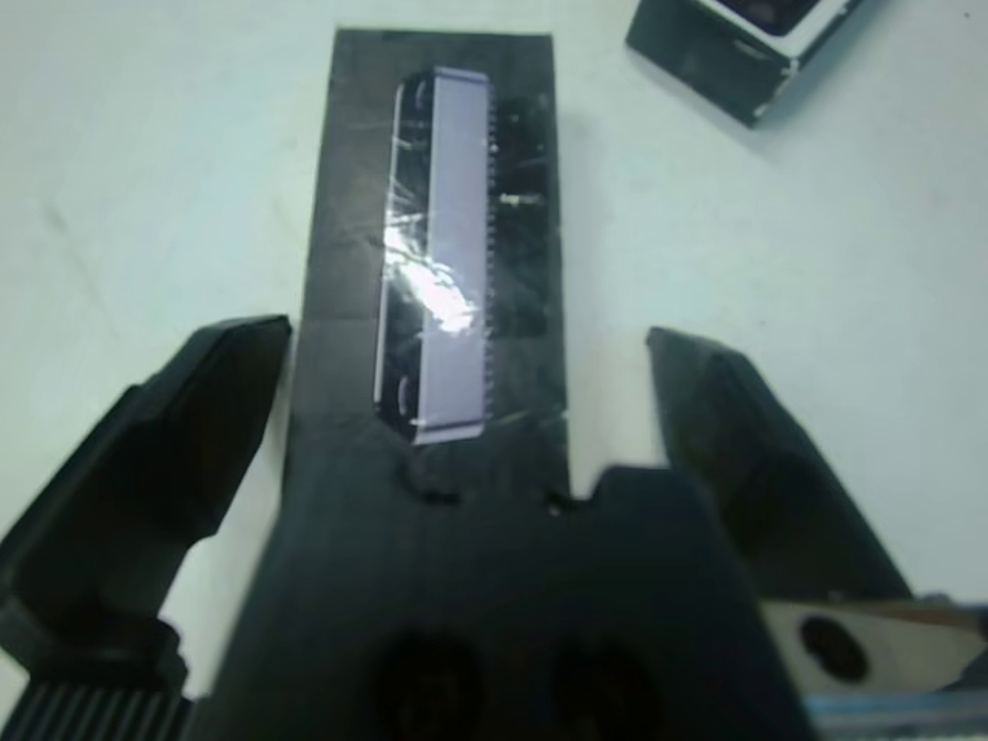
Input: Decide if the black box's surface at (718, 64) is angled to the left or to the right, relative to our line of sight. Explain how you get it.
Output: Normal (right, down, forward): [-0.67, 0.72, -0.21]
Result: To the left
